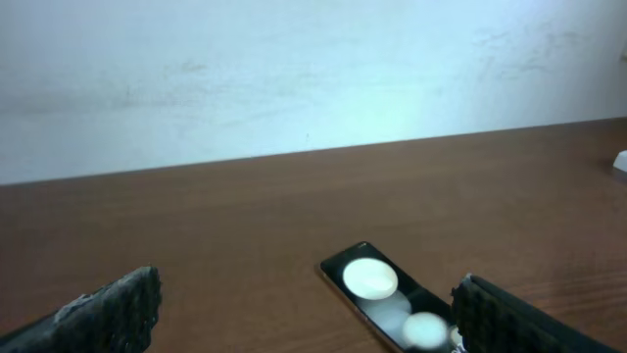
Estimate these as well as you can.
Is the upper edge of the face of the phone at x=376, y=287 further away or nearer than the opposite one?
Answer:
Further away.
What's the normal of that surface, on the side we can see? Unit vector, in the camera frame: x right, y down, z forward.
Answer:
(-0.05, -0.87, -0.48)
